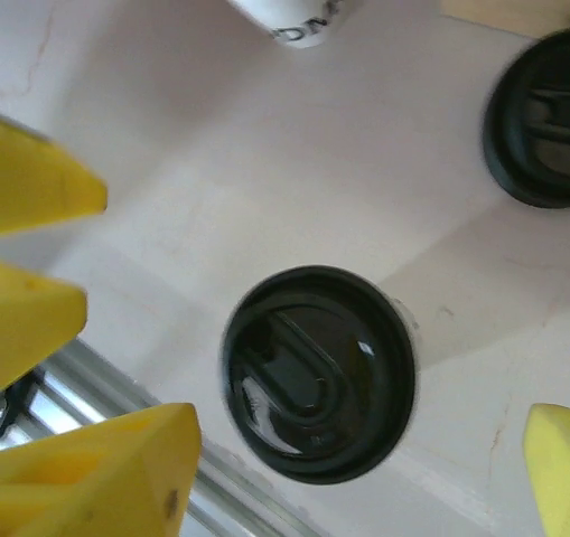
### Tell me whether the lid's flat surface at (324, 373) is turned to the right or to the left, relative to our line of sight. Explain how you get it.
Normal (right, down, forward): [-0.37, -0.04, -0.93]
Result: left

